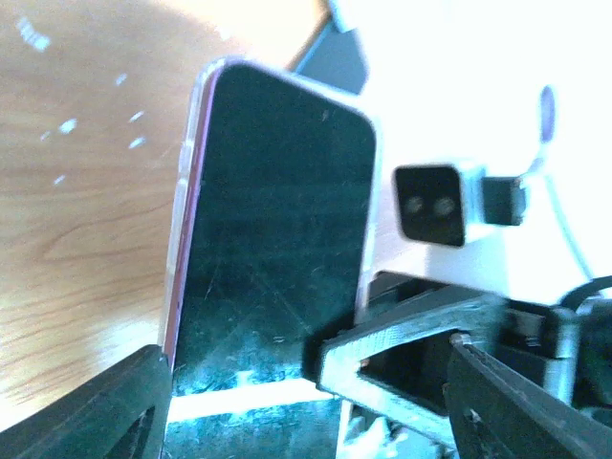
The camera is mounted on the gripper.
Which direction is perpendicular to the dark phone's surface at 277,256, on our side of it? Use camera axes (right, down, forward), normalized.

x=0.54, y=0.05, z=-0.84

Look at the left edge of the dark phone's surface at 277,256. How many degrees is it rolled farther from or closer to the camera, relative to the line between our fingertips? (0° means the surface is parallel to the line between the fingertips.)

closer by 33 deg

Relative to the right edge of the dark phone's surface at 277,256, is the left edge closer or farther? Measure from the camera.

closer

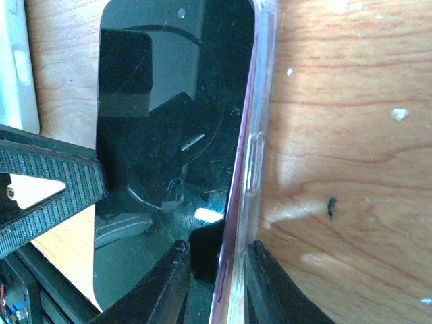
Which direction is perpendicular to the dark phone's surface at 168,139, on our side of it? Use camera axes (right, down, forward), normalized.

x=-0.53, y=0.15, z=-0.84

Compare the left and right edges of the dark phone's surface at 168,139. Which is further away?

left

